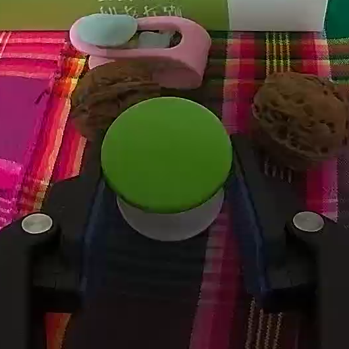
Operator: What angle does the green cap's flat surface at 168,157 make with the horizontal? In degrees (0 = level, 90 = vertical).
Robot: 3 degrees
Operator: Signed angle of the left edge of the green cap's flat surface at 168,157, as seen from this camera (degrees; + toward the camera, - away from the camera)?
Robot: -7
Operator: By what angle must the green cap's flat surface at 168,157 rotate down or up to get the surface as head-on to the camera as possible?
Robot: Turn it 24 degrees down
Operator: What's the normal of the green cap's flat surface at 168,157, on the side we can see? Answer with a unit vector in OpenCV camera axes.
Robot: x=-0.11, y=-0.37, z=-0.92
